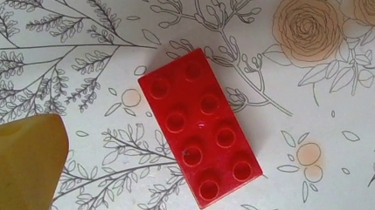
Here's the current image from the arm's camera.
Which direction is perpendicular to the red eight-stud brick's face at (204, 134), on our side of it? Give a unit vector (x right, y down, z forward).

x=0.02, y=0.15, z=-0.99

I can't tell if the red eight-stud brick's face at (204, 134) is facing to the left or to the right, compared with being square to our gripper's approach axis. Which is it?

Right.

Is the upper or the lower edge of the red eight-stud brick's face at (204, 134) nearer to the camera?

Upper.

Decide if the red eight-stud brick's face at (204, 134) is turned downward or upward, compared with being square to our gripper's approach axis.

Up.

